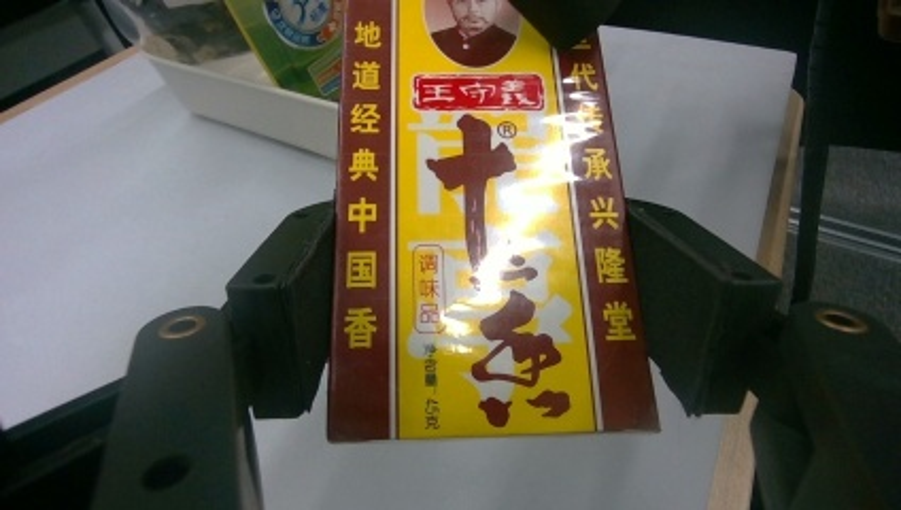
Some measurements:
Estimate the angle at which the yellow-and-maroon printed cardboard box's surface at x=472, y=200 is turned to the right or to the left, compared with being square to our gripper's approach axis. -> to the right by 5°
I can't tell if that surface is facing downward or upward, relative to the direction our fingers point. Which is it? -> upward
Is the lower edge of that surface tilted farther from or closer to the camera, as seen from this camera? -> closer to the camera
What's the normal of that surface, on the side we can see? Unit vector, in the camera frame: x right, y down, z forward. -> x=0.07, y=-0.31, z=-0.95
